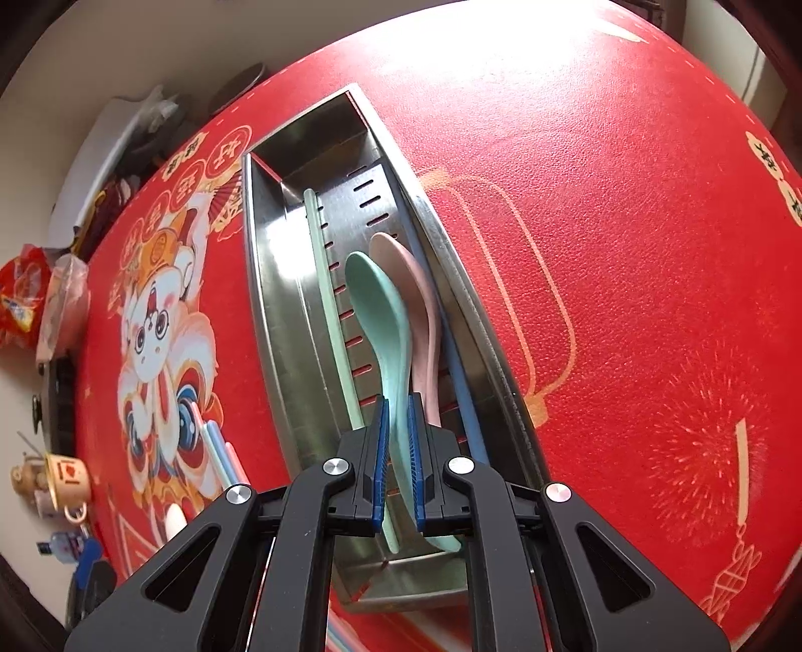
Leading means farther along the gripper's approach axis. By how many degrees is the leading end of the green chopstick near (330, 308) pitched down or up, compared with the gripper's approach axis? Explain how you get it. Ends: upper (309, 188); lower (357, 427)
Axis, lower to upper (right, down, forward): (-0.26, -0.92, 0.29)
Fingers: (-0.02, -0.23, 0.97)
Result: 59 degrees up.
